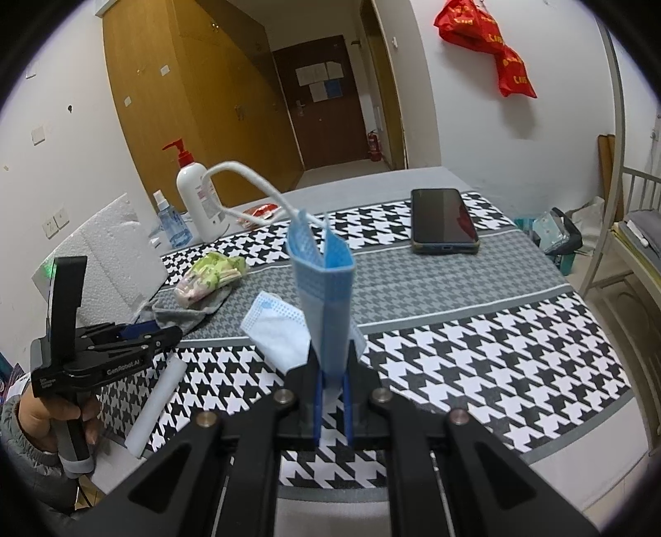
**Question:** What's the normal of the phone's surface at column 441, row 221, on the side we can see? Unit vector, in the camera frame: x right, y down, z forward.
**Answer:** x=-0.23, y=-0.78, z=-0.59

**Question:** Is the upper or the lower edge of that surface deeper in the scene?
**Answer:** upper

